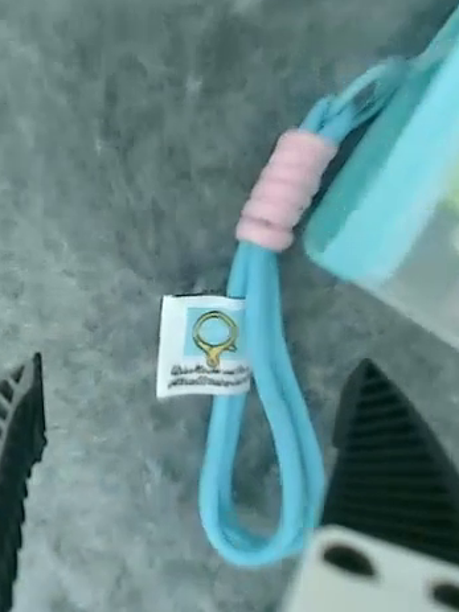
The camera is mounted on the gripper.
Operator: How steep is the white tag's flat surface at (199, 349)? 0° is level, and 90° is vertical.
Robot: 6 deg
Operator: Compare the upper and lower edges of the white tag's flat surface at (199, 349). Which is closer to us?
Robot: upper
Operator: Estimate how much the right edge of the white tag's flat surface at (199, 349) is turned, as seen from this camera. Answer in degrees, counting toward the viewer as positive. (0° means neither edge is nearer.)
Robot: -5
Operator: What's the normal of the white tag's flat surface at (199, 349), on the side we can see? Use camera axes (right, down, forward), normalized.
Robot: x=0.12, y=0.31, z=-0.94
